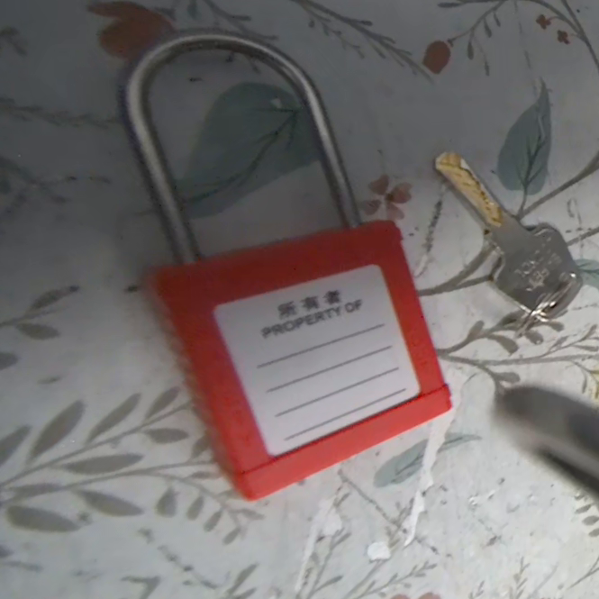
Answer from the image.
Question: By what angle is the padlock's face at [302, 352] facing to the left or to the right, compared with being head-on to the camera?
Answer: right by 11°

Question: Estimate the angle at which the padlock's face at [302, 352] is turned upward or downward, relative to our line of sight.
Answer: down by 7°

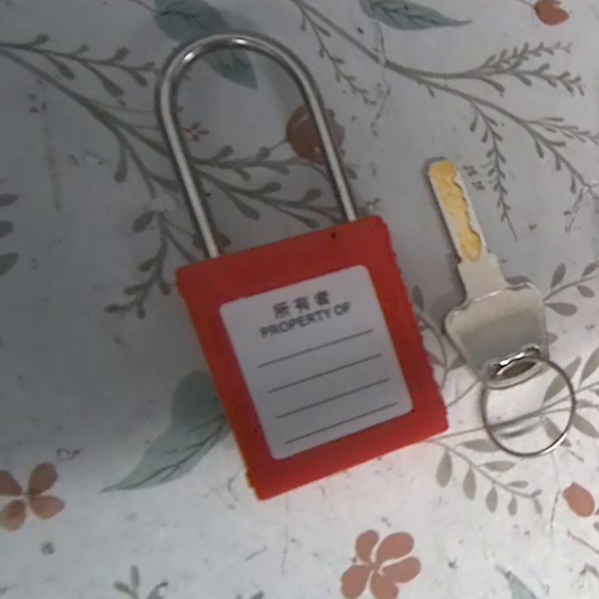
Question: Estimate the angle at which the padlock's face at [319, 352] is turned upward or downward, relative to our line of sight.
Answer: down by 3°

